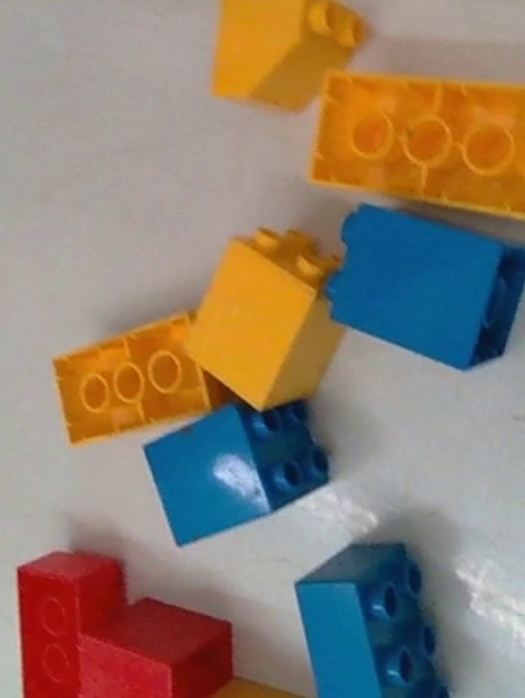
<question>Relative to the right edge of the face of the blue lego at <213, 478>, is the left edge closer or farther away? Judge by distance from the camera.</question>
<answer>Farther away.</answer>
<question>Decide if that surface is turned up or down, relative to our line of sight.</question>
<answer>Down.</answer>
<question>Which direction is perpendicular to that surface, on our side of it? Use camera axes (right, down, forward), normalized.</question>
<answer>x=-0.55, y=0.10, z=-0.83</answer>
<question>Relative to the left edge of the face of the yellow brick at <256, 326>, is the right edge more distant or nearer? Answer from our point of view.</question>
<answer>Nearer.</answer>
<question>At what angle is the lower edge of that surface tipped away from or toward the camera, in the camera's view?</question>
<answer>4° away.</answer>
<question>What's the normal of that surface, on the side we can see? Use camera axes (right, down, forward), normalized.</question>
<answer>x=-0.54, y=0.08, z=-0.84</answer>
